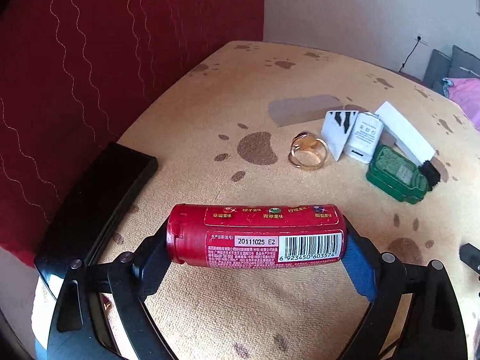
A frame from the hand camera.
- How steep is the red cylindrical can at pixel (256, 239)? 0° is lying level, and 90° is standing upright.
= 1 deg
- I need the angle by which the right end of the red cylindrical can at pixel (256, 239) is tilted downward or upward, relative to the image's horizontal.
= Up by 1 deg
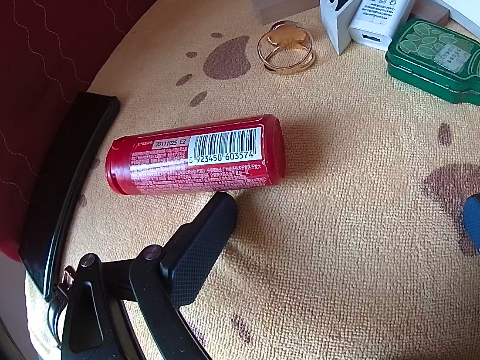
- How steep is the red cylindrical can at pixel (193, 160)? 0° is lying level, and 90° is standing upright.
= 1 deg
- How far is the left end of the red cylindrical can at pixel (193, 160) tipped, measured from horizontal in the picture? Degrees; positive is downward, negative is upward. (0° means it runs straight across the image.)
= 5
